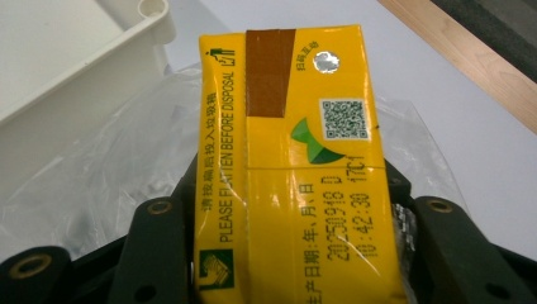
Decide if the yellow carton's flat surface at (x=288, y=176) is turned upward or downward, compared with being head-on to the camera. Up
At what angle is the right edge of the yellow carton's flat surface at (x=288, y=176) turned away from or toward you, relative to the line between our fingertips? 4 degrees toward
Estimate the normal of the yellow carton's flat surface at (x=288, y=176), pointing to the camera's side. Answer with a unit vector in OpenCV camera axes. x=-0.06, y=-0.28, z=-0.96
